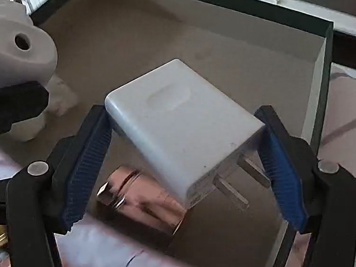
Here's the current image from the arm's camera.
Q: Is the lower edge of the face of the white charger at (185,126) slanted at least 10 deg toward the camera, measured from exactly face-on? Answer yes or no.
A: Yes.
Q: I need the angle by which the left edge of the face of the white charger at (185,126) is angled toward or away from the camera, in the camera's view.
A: Away from the camera by 1 deg.
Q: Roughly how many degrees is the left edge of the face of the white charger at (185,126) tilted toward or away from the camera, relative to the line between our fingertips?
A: Away from the camera by 2 deg.
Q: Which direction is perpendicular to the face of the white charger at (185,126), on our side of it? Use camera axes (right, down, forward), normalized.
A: x=-0.04, y=-0.52, z=-0.85
